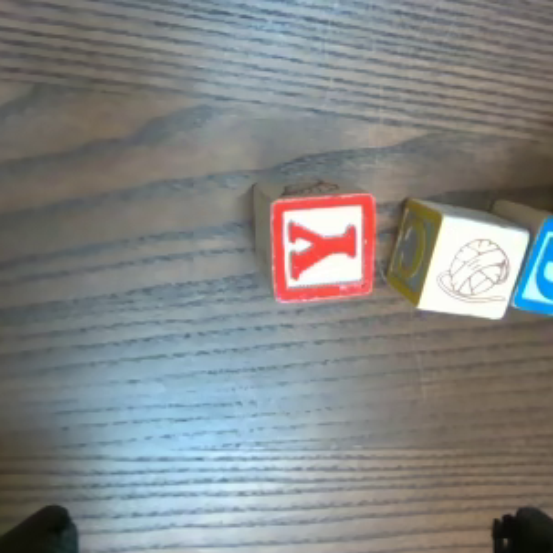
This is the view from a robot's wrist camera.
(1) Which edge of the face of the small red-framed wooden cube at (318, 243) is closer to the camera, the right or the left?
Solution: Left
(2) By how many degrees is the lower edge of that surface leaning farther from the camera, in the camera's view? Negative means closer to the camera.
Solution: 13
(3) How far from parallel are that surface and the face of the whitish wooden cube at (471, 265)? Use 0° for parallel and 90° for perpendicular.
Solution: 0°
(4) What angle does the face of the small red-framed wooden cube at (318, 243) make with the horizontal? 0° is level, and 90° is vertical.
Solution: 1°
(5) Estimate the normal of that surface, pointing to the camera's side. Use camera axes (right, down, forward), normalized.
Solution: x=0.17, y=0.27, z=-0.95
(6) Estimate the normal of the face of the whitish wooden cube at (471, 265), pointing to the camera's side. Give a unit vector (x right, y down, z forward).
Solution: x=0.17, y=0.28, z=-0.95
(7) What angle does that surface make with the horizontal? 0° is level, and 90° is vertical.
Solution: 1°
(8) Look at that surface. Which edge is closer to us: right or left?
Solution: Left
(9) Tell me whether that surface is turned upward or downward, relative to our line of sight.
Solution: Down
